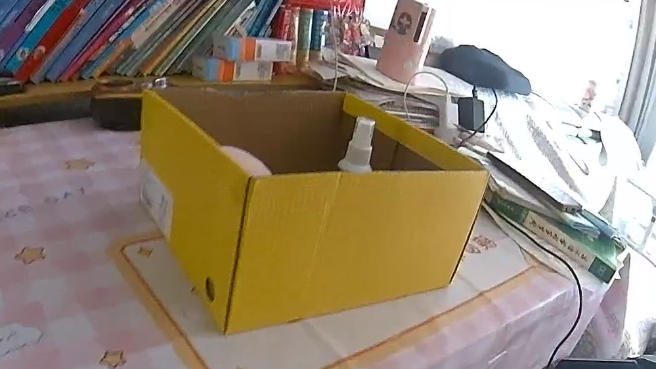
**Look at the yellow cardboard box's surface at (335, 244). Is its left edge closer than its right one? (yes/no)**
Yes

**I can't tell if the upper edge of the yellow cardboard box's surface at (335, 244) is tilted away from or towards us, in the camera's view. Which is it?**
Towards us

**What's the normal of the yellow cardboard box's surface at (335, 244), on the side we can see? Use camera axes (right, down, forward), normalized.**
(0.55, 0.43, -0.71)

